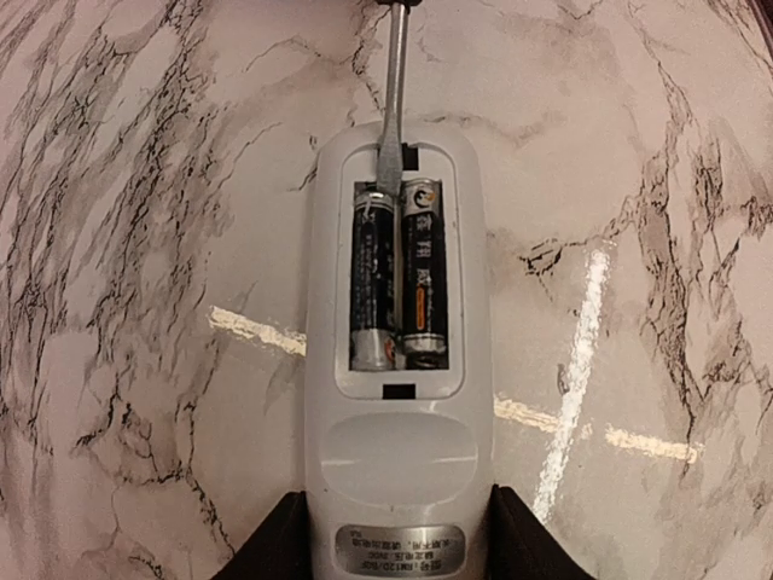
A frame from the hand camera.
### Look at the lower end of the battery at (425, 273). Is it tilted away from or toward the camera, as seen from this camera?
Toward the camera

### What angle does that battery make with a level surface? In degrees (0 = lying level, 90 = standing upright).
1 deg

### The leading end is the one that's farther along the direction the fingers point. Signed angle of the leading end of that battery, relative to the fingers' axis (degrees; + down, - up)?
-52

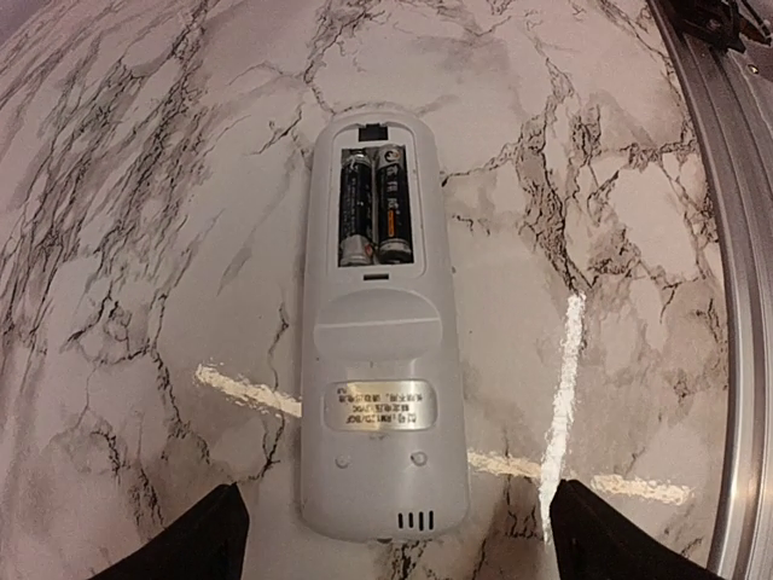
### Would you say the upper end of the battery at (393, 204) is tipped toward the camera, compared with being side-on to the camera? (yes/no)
No

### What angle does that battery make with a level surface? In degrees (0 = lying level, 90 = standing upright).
1 deg

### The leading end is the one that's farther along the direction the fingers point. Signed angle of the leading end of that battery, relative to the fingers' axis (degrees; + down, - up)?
-43

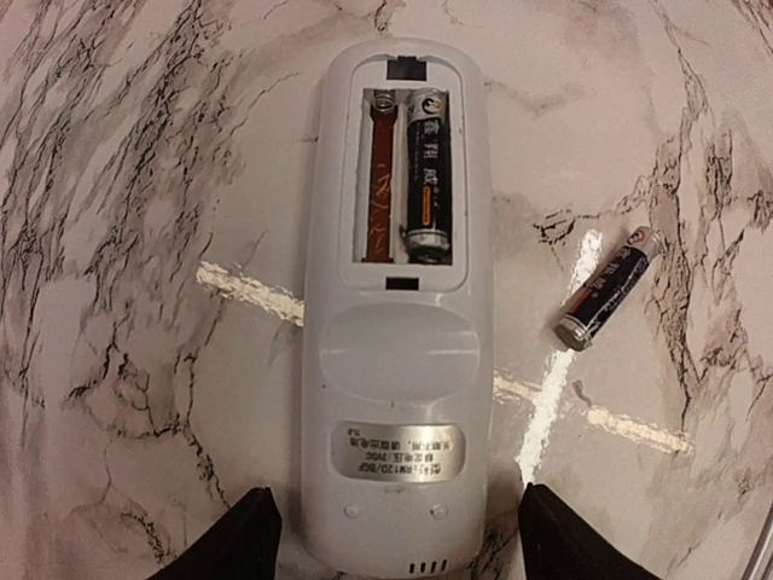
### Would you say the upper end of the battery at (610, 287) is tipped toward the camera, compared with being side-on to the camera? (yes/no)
No

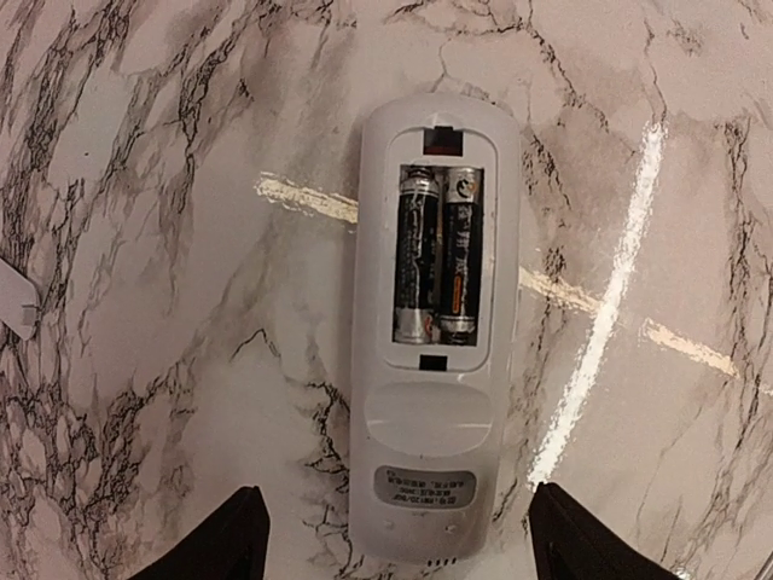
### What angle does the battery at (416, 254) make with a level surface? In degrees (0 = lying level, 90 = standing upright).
0 deg

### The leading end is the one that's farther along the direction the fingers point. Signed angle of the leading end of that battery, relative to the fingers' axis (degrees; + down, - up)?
-69

